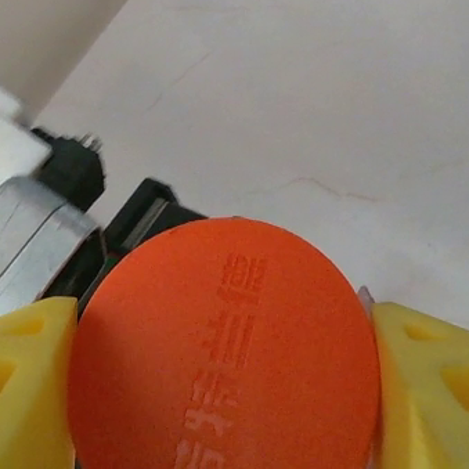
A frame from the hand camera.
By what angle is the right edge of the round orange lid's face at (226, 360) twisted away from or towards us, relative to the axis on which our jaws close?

0 degrees

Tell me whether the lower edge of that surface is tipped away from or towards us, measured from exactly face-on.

towards

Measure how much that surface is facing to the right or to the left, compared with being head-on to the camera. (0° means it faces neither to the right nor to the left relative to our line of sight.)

0 degrees

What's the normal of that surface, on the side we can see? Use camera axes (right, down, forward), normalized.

[0.02, -0.36, -0.93]

